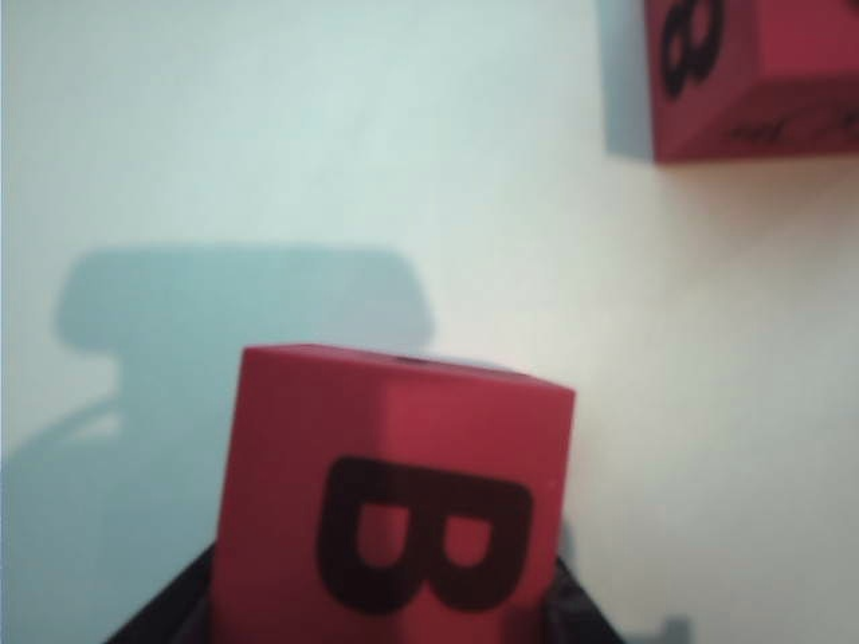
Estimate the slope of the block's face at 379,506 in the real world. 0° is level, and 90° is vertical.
3°
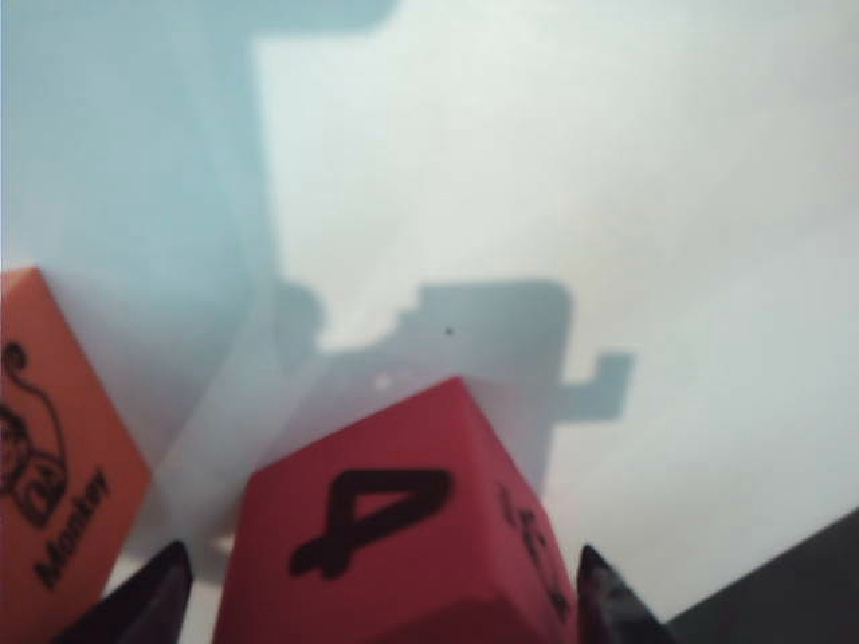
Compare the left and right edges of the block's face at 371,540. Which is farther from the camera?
Left
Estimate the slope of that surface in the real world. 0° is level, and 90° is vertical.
88°
